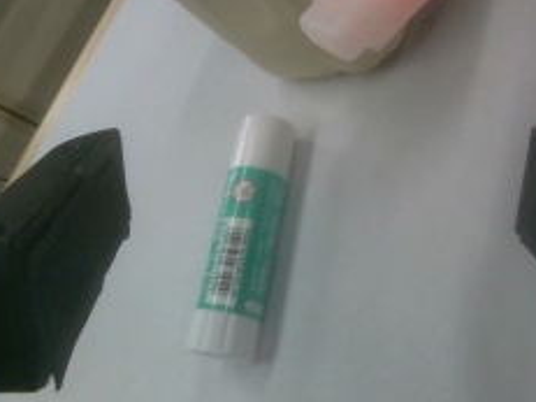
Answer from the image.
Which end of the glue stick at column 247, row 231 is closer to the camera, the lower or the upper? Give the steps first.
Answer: Ends: lower column 219, row 356; upper column 274, row 117
Axis, upper to lower (right, down, forward): x=-0.20, y=0.92, z=-0.33
Result: Lower
